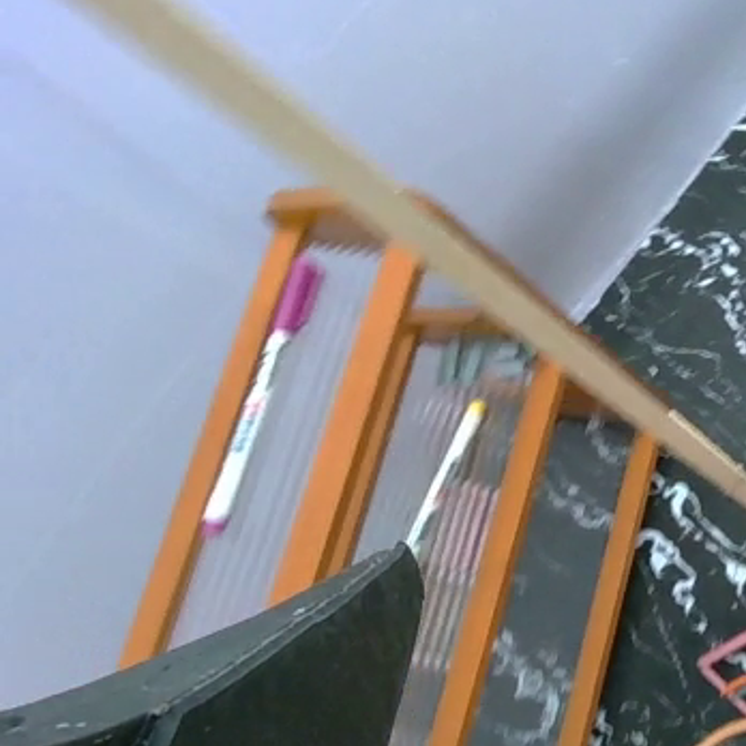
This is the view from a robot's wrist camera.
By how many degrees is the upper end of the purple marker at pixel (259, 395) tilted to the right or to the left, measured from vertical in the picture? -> to the right by 20 deg
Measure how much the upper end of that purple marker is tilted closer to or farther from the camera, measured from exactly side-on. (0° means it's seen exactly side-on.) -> farther from the camera by 9 deg
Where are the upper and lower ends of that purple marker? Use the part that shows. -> (309, 259) and (209, 535)
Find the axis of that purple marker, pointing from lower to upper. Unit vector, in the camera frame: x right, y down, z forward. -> x=0.31, y=-0.93, z=0.22
